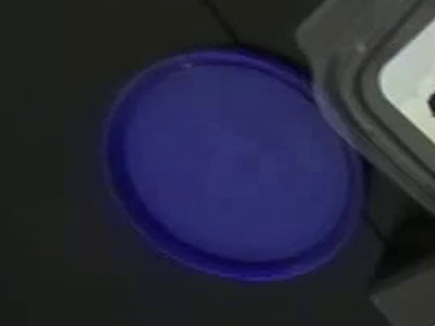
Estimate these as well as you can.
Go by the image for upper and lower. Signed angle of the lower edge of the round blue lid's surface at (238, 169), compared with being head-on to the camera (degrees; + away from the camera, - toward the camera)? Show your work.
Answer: Normal (right, down, forward): x=-0.31, y=0.35, z=-0.88
Result: 22
